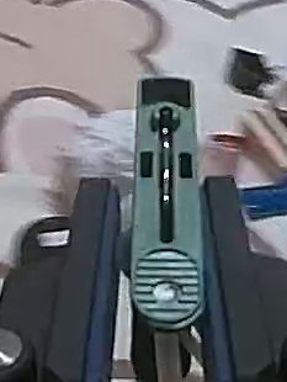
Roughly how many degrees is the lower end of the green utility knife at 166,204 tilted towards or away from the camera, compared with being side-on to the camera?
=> 47 degrees towards the camera.
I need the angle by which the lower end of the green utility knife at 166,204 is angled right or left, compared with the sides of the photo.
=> 0 degrees.
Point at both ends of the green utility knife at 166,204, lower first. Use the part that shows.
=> 165,332 and 167,76
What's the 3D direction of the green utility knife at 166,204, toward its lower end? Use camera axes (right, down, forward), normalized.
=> x=-0.03, y=0.69, z=-0.72
